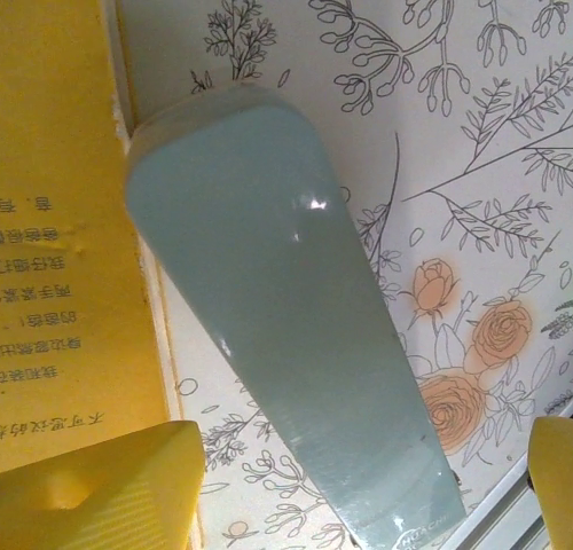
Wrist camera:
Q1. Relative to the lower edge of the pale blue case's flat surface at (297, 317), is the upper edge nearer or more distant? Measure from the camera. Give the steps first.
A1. Normal (right, down, forward): x=0.14, y=0.42, z=-0.90
Result: Nearer

